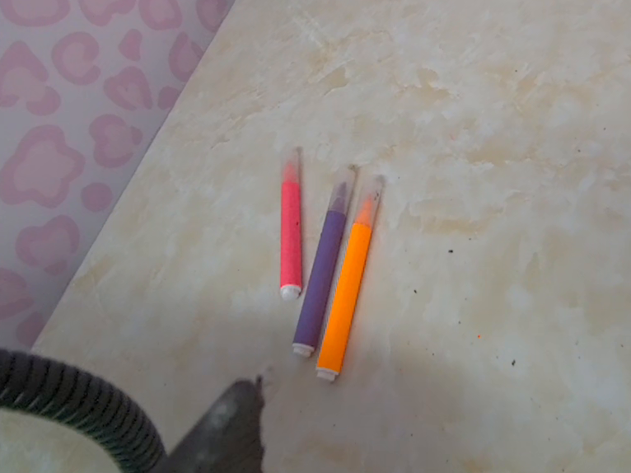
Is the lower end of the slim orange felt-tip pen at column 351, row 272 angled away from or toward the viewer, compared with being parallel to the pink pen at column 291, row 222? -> Away from the viewer
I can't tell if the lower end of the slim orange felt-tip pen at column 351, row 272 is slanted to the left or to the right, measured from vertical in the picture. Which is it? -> To the left
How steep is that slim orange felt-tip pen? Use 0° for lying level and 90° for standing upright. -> 2 deg
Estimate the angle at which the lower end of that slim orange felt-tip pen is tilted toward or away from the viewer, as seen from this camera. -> Toward the viewer by 19 deg
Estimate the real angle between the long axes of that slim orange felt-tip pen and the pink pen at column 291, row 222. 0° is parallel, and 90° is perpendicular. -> 23 deg
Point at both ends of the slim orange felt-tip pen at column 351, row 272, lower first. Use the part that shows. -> column 325, row 380 and column 375, row 174
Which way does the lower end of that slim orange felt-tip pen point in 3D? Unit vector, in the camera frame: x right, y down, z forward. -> (-0.26, 0.90, -0.35)
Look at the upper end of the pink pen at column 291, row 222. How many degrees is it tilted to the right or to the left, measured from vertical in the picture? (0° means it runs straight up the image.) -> 0 deg
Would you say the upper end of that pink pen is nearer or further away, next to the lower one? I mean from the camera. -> Further away
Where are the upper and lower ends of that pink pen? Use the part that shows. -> column 291, row 148 and column 291, row 299
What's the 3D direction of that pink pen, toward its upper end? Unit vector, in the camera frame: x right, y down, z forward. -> (-0.05, -0.81, 0.59)
